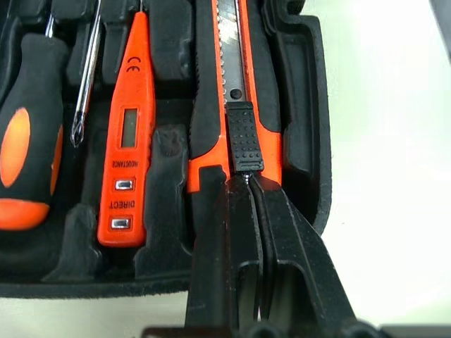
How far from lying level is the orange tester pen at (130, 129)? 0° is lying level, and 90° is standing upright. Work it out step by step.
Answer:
Ends: upper (144, 2); lower (118, 246)
Axis, lower to upper (right, down, forward): x=-0.02, y=-0.94, z=0.33
Up: x=0.02, y=-0.29, z=-0.96
Result: 2 degrees.
